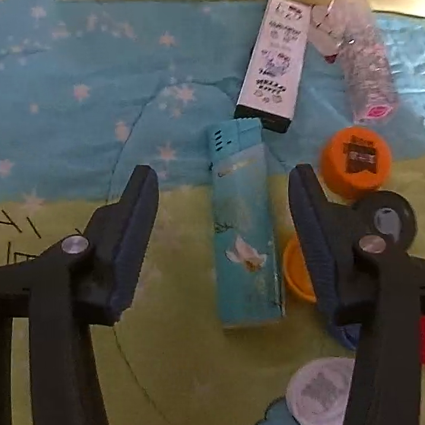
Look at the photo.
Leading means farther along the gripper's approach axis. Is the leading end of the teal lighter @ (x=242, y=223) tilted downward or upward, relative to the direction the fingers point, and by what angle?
up by 37°

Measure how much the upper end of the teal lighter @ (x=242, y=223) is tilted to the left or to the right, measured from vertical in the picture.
left by 6°

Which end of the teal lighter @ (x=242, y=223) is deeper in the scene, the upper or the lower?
upper

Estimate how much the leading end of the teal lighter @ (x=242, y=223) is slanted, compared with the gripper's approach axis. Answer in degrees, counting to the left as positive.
6

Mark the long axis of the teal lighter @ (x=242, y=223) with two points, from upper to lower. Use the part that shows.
(x=231, y=119) and (x=253, y=325)

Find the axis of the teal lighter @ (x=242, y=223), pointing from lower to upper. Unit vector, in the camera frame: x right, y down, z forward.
x=-0.07, y=-0.95, z=0.30

